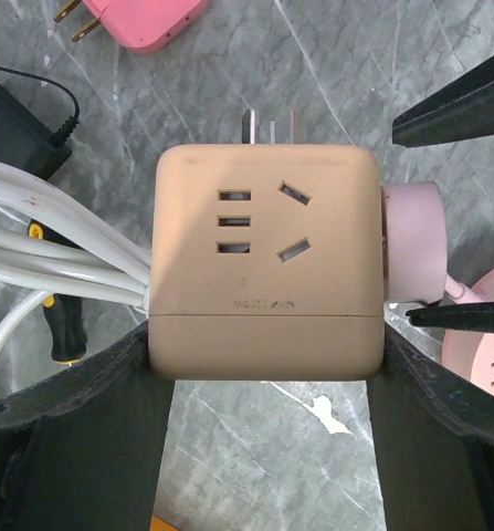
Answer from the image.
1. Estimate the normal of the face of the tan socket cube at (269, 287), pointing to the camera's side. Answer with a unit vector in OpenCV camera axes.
x=-0.08, y=-0.13, z=-0.99
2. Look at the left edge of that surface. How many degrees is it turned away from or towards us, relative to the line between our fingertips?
towards by 1°
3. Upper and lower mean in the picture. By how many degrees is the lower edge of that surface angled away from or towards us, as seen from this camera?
towards by 5°
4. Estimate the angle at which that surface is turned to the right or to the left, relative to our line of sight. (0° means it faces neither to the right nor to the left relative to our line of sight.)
left by 2°
